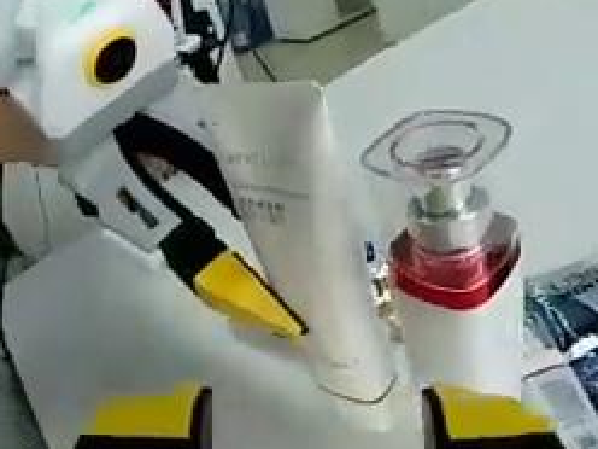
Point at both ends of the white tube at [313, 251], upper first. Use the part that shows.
[249, 72] and [380, 427]
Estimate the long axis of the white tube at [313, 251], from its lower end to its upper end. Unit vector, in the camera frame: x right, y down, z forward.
(-0.31, -0.84, -0.44)
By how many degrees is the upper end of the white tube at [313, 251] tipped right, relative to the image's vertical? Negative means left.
-20
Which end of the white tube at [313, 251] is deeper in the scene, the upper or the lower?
lower
